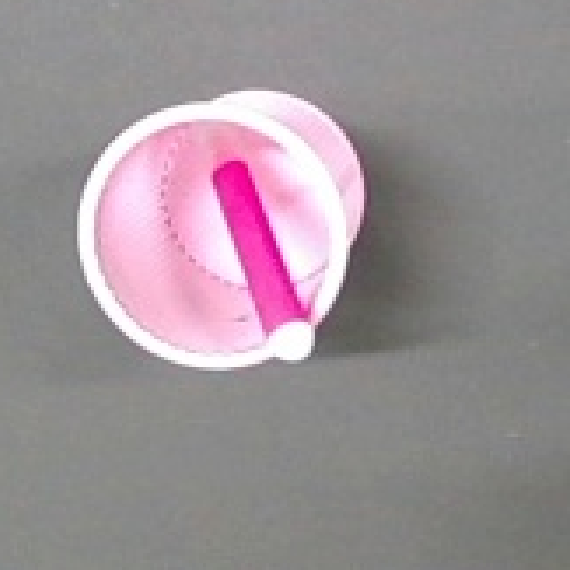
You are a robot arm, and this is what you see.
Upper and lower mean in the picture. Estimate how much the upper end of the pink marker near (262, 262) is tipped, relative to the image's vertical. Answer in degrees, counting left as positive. 21
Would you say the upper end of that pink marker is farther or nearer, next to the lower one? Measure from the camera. farther
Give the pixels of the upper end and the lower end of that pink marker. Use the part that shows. (224, 162) and (299, 360)
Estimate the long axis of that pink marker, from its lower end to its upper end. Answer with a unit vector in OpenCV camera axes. (-0.27, -0.71, 0.65)
